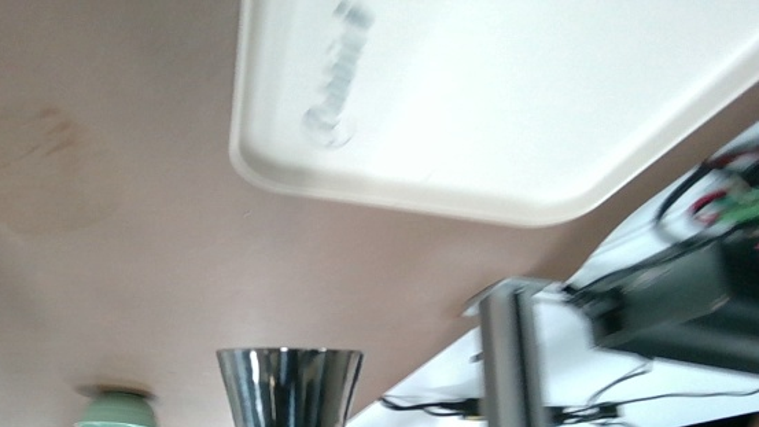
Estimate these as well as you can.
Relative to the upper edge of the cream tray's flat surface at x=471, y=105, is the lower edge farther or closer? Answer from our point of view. farther
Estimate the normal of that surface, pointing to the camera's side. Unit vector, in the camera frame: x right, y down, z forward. [0.02, 0.84, -0.54]
